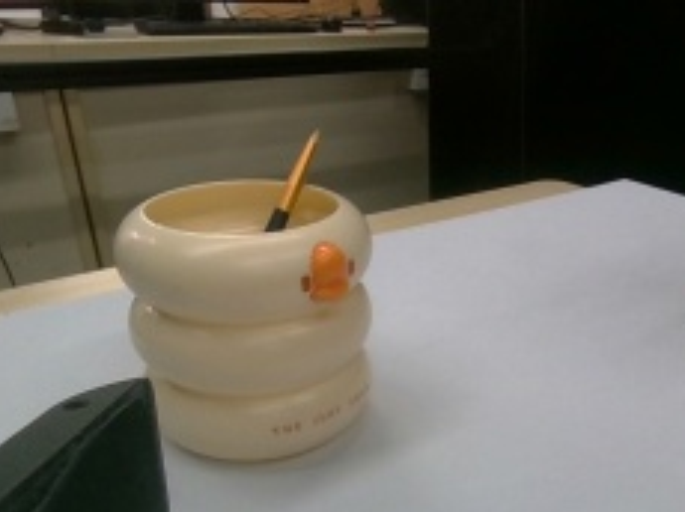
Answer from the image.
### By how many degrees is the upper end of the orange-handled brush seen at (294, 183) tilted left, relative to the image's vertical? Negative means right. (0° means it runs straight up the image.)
-23

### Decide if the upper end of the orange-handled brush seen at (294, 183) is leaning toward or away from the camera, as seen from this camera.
Away

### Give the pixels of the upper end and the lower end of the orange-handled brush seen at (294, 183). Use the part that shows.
(316, 131) and (273, 234)

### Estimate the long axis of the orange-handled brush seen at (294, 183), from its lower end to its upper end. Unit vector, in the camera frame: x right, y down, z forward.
x=0.37, y=-0.90, z=0.23

